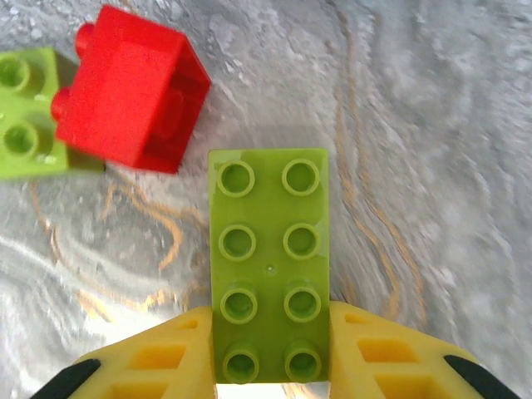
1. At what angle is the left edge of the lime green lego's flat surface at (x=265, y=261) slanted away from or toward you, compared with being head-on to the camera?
0 deg
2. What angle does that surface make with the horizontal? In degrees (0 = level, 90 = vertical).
1 deg
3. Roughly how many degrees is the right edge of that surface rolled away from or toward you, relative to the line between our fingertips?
1 deg away
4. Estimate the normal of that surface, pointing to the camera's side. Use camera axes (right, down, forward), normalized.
x=0.01, y=0.03, z=-1.00
